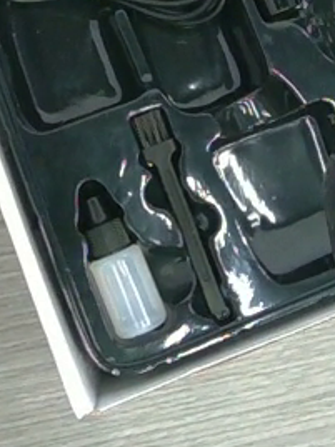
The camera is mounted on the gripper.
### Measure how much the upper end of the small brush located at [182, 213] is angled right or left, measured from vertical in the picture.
Left by 20°

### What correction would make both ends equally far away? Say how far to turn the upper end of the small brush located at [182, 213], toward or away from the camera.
Turn it away from the camera by 2°

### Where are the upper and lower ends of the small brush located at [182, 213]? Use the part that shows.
[145, 110] and [222, 321]

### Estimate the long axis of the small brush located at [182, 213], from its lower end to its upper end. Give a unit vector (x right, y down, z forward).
x=-0.34, y=-0.94, z=-0.04

